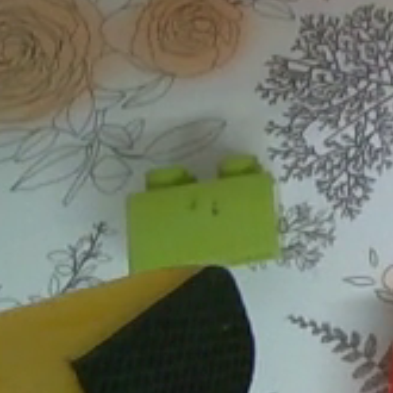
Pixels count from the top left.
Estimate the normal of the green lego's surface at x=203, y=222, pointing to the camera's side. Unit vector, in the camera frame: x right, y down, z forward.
[-0.14, -0.09, -0.99]
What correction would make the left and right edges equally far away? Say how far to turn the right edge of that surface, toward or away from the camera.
turn it away from the camera by 8 degrees
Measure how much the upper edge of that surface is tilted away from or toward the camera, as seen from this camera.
away by 4 degrees
